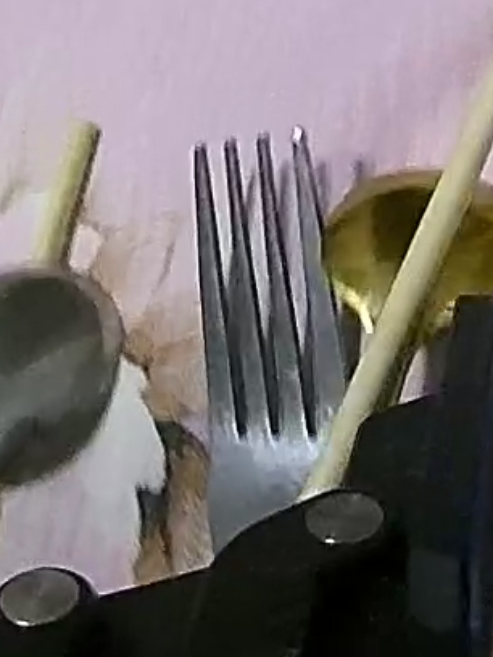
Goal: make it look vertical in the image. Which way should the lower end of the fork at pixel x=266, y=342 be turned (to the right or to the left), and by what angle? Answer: Turn it 3° to the right
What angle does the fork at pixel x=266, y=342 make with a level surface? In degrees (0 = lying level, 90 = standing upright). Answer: 2°
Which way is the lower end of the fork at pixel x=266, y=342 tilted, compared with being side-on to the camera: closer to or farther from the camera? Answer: Closer to the camera
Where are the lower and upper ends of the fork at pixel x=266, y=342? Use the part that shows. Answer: x=260, y=554 and x=281, y=129
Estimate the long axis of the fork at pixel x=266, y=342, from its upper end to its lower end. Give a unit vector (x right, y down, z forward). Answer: x=-0.07, y=0.98, z=-0.21
